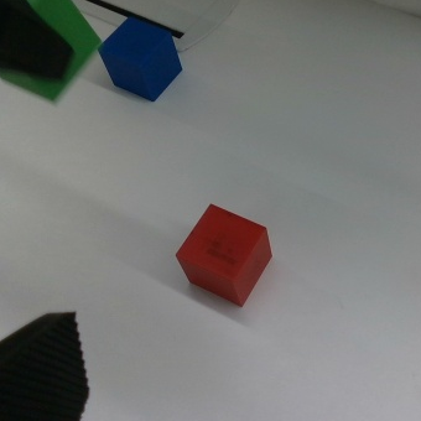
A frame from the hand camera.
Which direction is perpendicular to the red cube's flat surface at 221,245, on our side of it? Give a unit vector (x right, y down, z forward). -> (-0.21, -0.40, -0.89)
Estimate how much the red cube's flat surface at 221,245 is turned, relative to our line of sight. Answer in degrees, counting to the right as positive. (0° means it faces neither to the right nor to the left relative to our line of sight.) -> -12
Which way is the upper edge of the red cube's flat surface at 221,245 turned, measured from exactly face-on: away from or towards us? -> away
